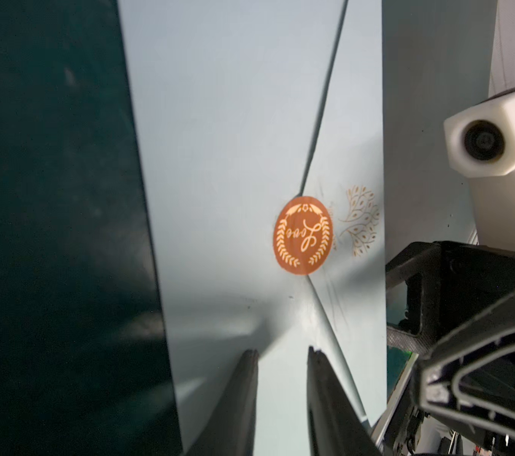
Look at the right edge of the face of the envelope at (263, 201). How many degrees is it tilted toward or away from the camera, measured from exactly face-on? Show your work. Normal (right, down, forward): x=0.59, y=0.17, z=-0.79
Result: Away by 38°
